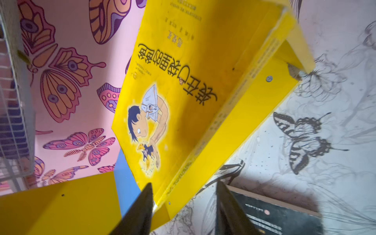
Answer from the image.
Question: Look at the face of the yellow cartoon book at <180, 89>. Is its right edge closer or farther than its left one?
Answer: Closer.

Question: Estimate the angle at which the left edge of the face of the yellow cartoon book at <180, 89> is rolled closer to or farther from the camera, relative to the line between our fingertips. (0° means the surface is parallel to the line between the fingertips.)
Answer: 44 degrees farther from the camera.

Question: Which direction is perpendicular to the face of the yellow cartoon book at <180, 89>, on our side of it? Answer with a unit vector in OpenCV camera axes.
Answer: x=-0.66, y=0.06, z=-0.75

